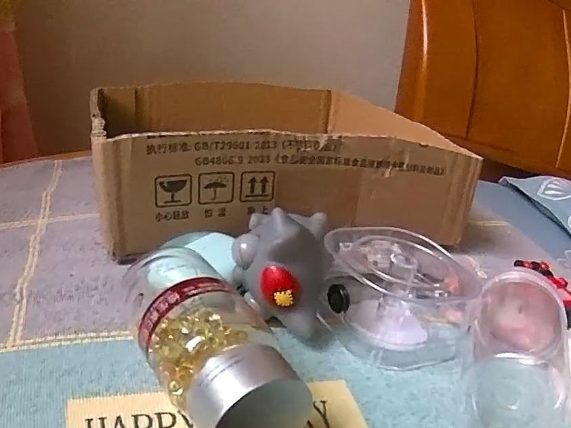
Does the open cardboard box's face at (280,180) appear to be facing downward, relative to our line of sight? yes
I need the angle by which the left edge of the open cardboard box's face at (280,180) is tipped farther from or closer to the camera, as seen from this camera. 21° closer to the camera
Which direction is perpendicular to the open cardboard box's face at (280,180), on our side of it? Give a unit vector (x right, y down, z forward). (0.34, 0.38, -0.86)
